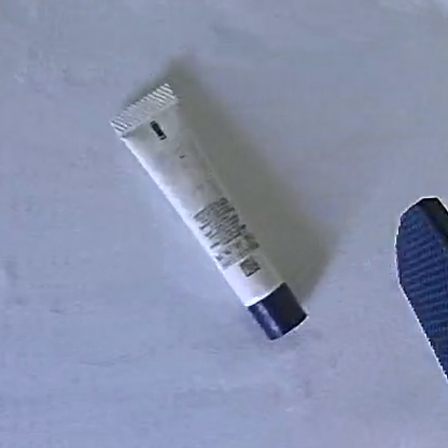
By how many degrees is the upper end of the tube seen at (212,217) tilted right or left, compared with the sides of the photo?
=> Left by 34 degrees
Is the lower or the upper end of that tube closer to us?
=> Lower
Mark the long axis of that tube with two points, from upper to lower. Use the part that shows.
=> (135,102) and (290,330)
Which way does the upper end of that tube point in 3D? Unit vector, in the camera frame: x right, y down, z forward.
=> x=-0.55, y=-0.82, z=0.13
